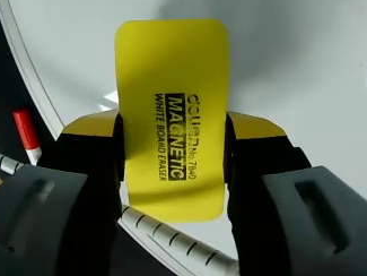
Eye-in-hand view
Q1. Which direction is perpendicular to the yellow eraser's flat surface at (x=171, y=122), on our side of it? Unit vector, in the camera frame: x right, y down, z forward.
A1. (0.04, 0.40, -0.92)

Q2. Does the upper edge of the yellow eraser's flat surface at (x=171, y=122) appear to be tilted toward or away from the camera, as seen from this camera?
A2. toward

